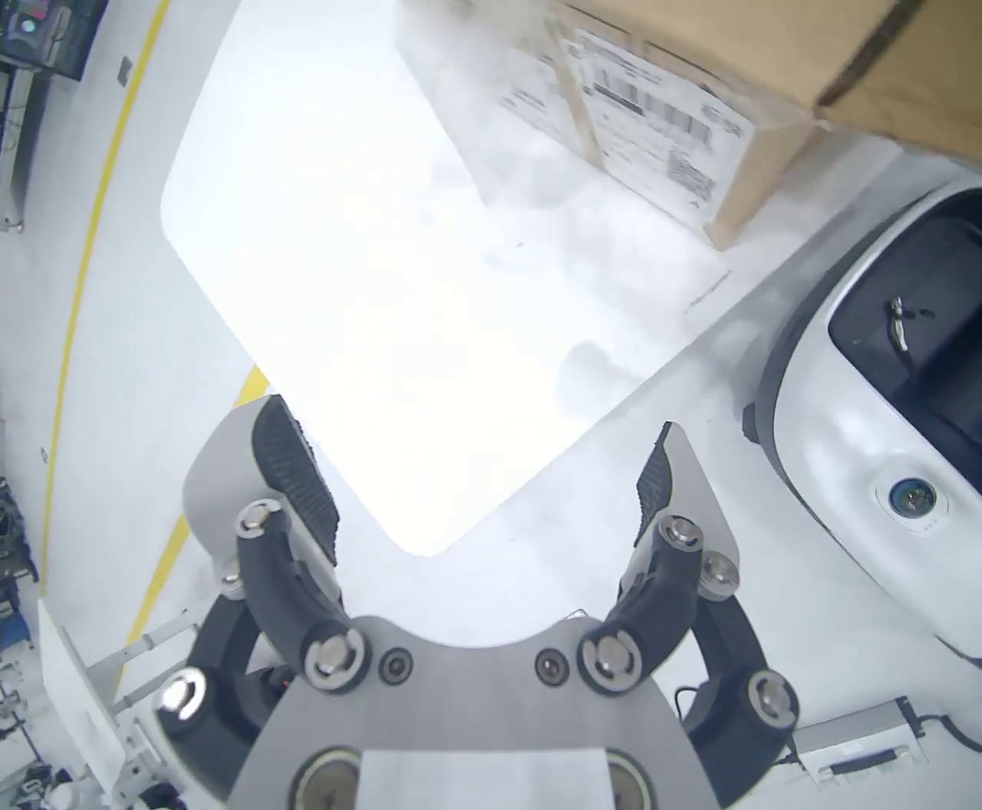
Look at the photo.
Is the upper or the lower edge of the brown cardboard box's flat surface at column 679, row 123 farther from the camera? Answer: The lower edge.
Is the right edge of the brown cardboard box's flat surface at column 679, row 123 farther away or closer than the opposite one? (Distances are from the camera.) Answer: Closer.
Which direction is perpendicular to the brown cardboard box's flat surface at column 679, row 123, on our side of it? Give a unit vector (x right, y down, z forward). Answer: x=-0.56, y=0.75, z=0.36
